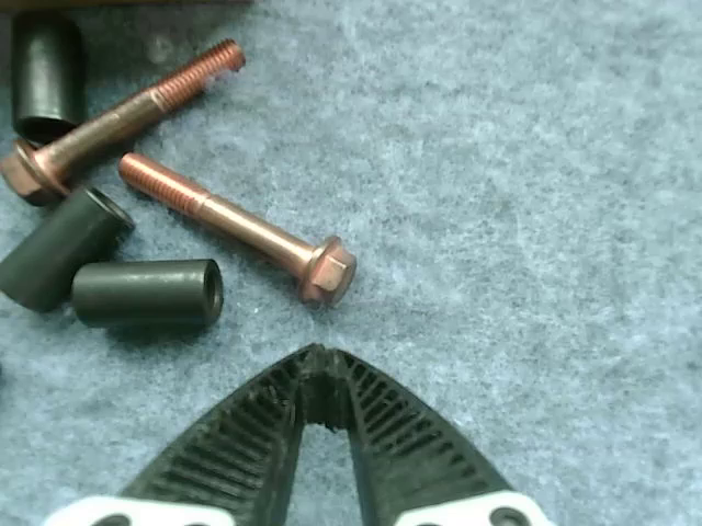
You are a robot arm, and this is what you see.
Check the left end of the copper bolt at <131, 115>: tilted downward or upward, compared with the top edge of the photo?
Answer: Down.
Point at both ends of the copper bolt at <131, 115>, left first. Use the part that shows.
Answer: <12, 188> and <240, 49>
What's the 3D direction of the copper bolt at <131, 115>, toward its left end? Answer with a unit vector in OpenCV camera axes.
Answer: [-0.78, 0.59, -0.20]
